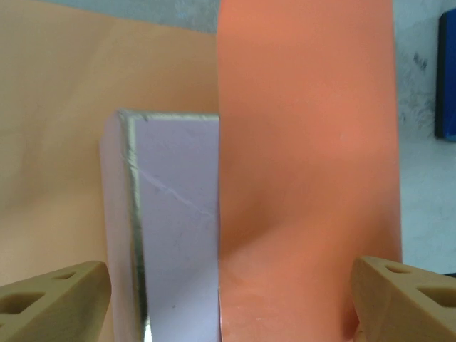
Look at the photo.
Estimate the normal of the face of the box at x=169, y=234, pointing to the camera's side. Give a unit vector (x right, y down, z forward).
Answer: [0.51, 0.05, -0.86]
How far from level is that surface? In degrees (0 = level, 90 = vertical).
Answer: 3 degrees
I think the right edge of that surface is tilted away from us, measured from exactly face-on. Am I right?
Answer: Yes
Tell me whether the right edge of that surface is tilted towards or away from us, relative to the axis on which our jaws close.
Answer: Away
